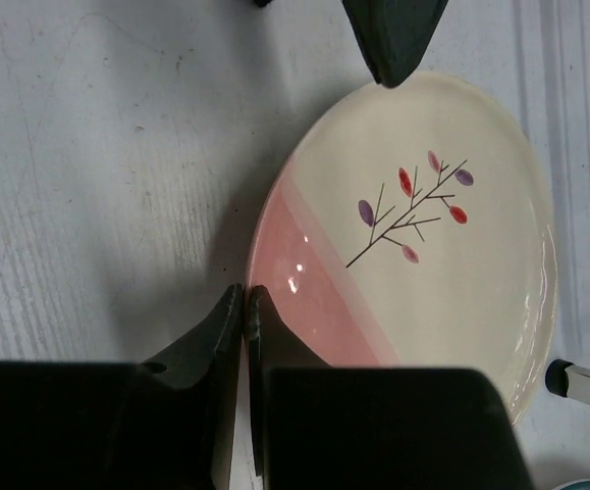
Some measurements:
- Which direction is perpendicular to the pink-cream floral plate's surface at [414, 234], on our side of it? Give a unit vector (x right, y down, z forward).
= [0.46, 0.04, -0.89]
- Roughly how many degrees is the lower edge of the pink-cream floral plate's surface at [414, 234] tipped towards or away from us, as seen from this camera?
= Away by 1 degree
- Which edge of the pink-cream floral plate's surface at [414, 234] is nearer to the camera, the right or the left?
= Left
